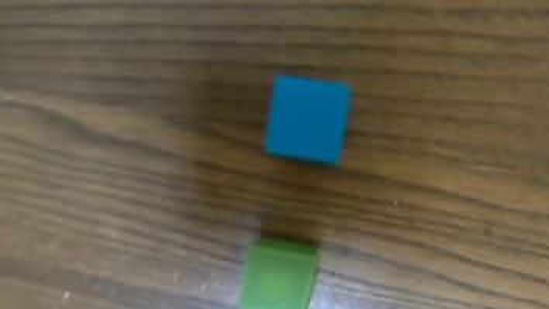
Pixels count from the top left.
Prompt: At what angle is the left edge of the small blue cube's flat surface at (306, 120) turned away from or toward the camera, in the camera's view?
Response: away from the camera by 4°

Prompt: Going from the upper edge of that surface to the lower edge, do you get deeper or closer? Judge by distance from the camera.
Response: closer

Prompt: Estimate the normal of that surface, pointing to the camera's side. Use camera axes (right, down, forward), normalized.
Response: (-0.12, -0.10, -0.99)

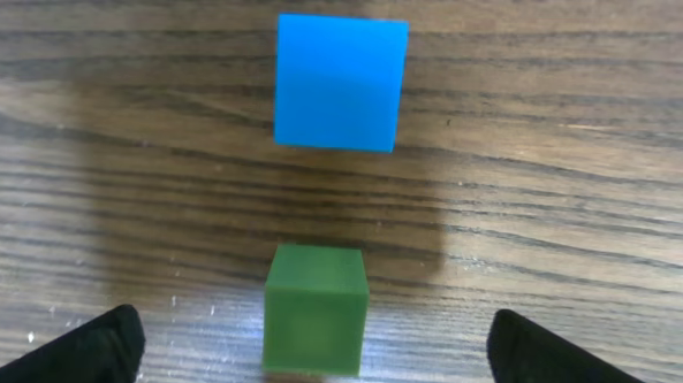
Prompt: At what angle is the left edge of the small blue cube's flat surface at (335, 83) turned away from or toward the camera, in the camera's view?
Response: away from the camera by 1°

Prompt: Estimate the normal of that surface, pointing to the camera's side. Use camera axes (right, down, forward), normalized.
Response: (-0.01, 0.24, -0.97)

